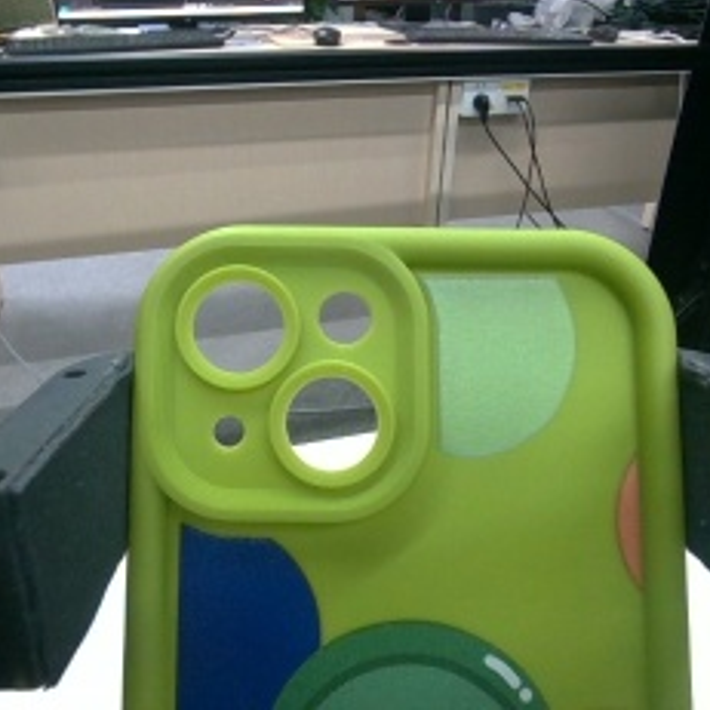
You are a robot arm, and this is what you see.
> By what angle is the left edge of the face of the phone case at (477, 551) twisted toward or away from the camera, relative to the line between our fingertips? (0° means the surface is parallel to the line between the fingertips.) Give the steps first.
Normal (right, down, forward): (0.03, -0.05, -1.00)
Line between the fingertips: (1.00, 0.00, 0.02)
Result: 1° toward
